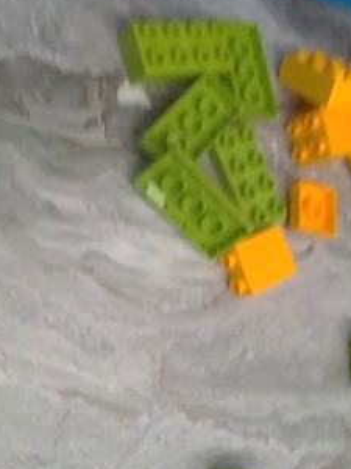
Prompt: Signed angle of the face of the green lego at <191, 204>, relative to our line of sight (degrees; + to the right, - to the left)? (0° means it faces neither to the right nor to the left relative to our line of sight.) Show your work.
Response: Normal (right, down, forward): x=0.21, y=0.28, z=-0.94
Result: 14

